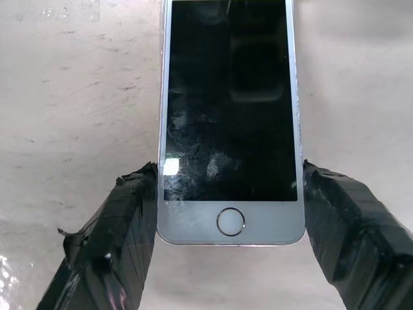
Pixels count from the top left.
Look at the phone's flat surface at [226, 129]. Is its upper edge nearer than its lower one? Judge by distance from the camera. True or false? False
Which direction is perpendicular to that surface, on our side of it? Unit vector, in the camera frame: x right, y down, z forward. x=-0.04, y=-0.13, z=-0.99
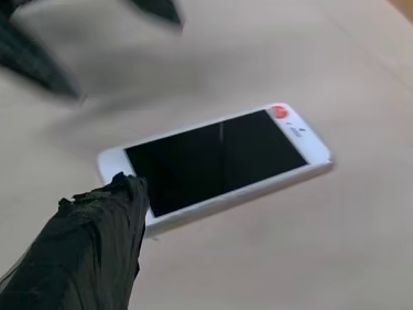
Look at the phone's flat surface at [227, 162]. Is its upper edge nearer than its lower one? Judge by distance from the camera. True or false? False
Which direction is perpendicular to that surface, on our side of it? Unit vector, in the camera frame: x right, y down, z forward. x=0.00, y=-0.67, z=-0.74
